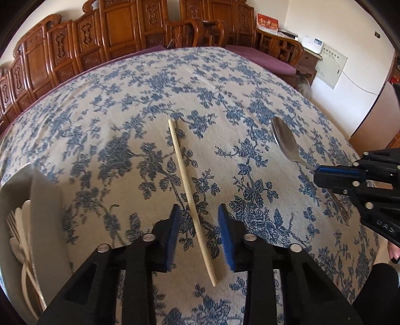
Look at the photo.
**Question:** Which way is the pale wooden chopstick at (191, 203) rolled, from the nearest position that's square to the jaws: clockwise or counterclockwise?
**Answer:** CCW

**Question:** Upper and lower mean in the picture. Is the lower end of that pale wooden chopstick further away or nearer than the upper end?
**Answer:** Nearer

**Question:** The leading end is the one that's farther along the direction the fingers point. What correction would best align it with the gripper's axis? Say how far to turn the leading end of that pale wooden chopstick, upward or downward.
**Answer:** Turn it down by 45 degrees

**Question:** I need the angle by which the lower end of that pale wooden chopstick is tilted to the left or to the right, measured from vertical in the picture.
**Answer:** Right by 15 degrees

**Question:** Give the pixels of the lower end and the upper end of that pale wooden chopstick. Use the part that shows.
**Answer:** (215, 286) and (170, 118)

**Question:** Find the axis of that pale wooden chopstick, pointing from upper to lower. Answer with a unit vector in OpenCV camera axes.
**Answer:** x=0.27, y=0.81, z=-0.52

